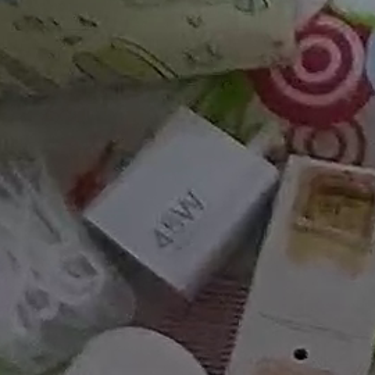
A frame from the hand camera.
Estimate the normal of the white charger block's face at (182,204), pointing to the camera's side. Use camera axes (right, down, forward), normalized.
[-0.21, -0.34, -0.92]
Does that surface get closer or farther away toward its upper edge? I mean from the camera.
Farther away.
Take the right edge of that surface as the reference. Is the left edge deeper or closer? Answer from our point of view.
Deeper.
